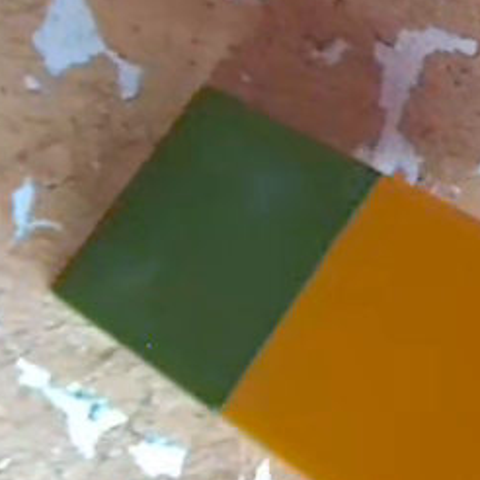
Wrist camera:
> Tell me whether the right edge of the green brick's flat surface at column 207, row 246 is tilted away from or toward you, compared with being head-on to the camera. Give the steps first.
Normal (right, down, forward): (-0.64, -0.42, -0.65)
Result: toward
